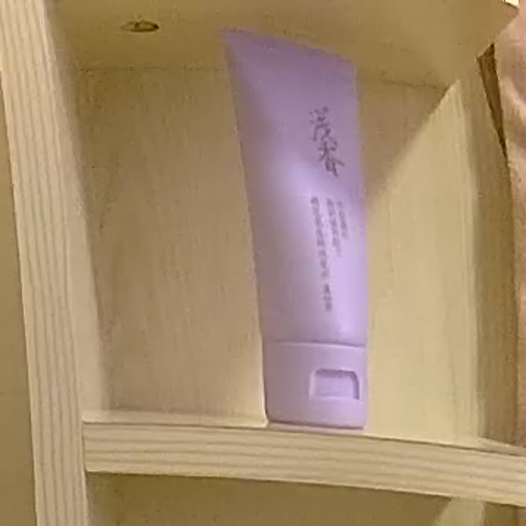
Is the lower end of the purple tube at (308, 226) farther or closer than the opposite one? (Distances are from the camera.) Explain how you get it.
Ends: lower (314, 425); upper (289, 31)
Axis, upper to lower (right, down, forward): x=-0.01, y=0.98, z=-0.17
Result: Closer
